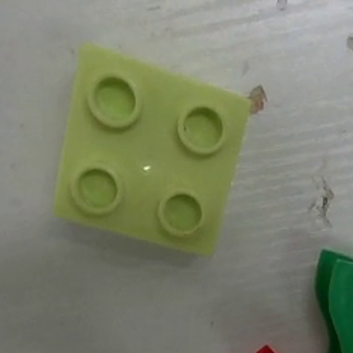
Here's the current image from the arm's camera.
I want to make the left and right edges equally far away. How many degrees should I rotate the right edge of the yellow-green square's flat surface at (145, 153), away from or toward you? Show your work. Normal (right, down, forward): [-0.05, 0.06, -1.00]
Result: turn it 5 degrees away from me
